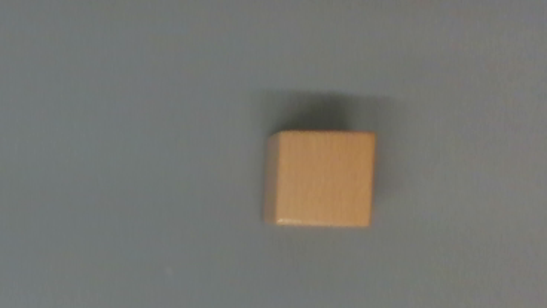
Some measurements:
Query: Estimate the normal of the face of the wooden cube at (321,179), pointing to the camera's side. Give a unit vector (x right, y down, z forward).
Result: (0.15, -0.03, -0.99)
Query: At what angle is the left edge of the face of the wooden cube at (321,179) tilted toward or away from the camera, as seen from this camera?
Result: 11° toward
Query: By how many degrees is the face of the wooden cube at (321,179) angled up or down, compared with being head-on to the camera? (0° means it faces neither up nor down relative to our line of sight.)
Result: 0°
